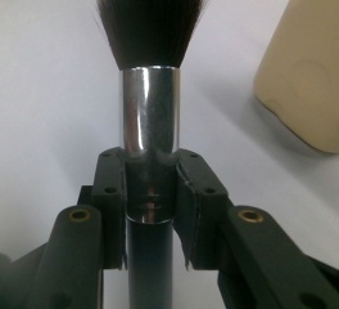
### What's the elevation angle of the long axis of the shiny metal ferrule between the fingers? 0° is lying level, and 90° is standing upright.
45°

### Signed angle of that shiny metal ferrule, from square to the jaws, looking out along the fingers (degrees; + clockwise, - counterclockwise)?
-4

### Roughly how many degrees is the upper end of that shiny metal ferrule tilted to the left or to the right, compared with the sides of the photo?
left by 2°

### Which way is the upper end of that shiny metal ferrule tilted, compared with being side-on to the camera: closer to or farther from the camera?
closer

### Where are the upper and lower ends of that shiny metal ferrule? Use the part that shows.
x=148, y=67 and x=153, y=223

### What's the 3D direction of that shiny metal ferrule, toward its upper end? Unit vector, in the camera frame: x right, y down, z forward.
[-0.01, -0.97, -0.25]

